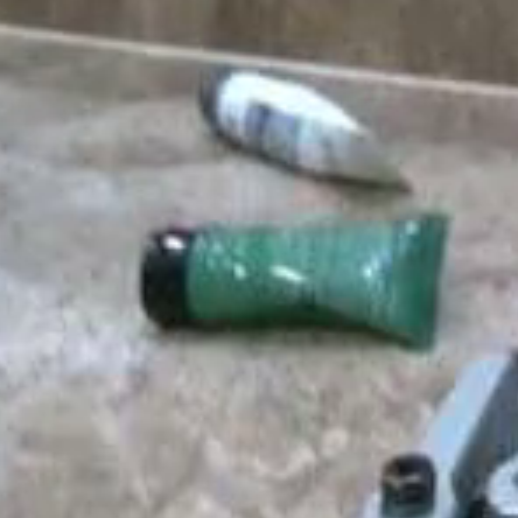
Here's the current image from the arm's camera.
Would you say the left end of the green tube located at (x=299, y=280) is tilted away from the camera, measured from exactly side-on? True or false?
True
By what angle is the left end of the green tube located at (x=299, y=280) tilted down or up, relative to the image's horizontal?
0 degrees
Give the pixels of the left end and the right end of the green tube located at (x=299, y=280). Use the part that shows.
(x=142, y=281) and (x=444, y=279)
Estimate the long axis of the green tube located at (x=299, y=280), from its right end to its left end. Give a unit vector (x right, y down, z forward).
[-0.94, -0.02, 0.33]
